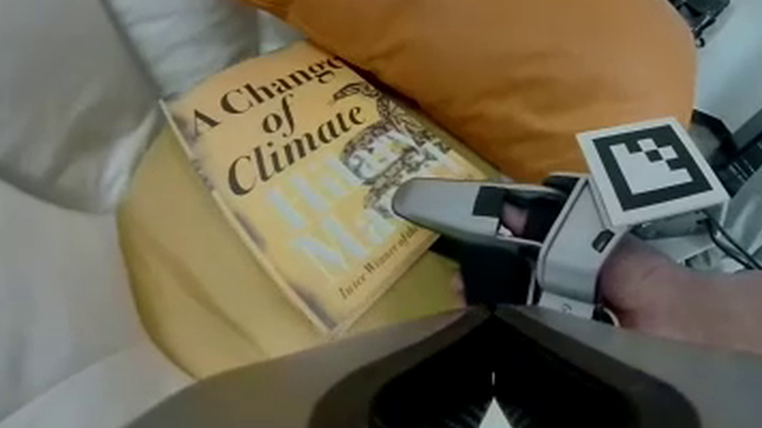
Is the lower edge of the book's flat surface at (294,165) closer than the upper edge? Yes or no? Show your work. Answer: Normal (right, down, forward): (0.05, -0.35, -0.93)
Result: yes
